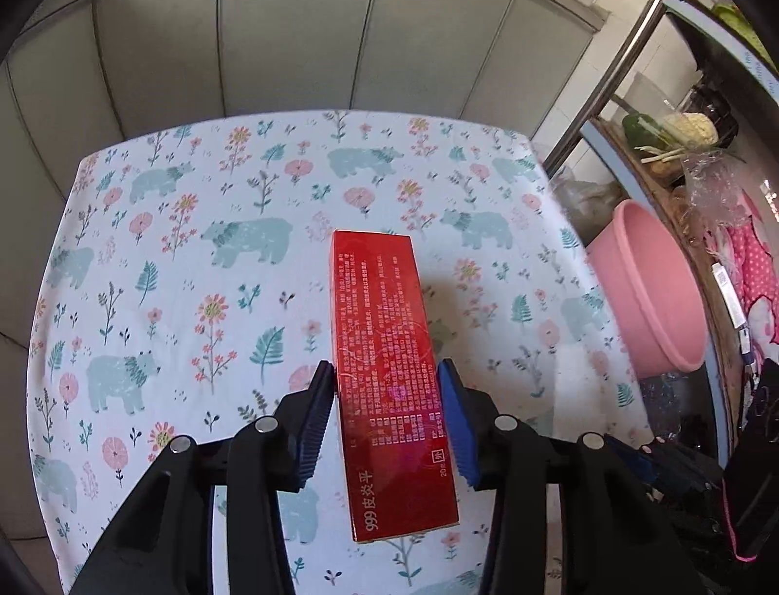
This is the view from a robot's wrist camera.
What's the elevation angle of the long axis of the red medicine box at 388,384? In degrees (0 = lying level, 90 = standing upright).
8°.

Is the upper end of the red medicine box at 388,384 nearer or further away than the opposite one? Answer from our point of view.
Further away.

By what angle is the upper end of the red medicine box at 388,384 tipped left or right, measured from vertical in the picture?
Left by 7°.

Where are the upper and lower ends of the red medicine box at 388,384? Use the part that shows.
369,227 and 409,537

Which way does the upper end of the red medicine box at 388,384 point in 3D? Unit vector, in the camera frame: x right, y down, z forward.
[-0.12, -0.84, 0.53]

